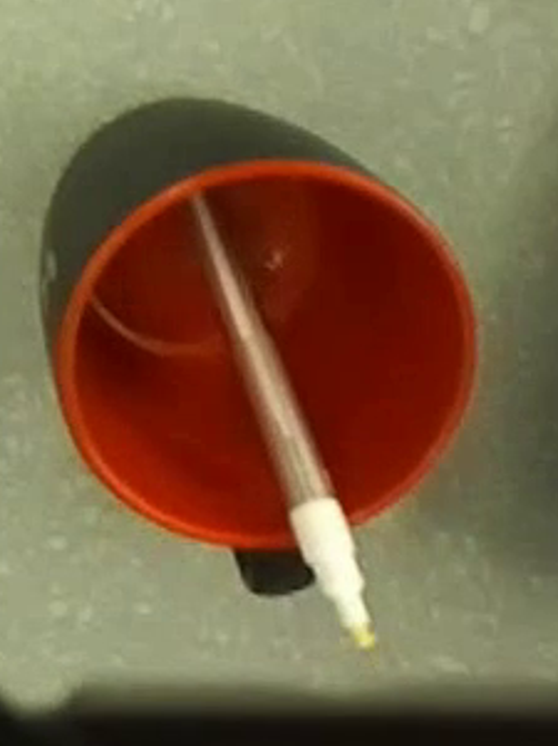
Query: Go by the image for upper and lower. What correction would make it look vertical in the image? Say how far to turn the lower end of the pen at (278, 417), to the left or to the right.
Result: Turn it 21° to the left
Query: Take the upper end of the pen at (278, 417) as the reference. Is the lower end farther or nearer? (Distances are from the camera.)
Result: Nearer
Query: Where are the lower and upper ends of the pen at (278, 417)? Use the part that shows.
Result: (366, 650) and (196, 199)
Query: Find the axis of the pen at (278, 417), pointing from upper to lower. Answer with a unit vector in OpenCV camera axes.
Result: [0.31, 0.87, -0.38]
